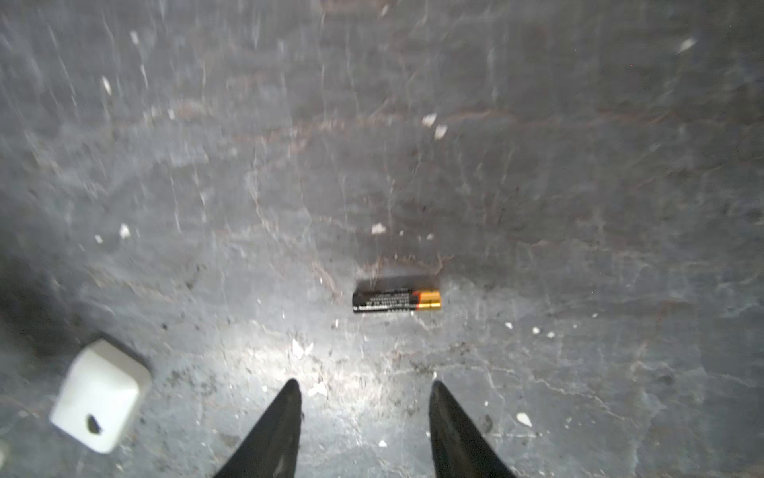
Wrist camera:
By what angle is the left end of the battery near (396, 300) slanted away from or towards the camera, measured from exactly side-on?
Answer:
0 degrees
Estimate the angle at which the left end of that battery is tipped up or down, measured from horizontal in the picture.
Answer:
Down by 2 degrees
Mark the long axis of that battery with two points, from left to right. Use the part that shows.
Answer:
(352, 302) and (440, 299)
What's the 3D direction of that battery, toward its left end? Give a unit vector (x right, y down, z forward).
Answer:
(-1.00, 0.05, 0.04)
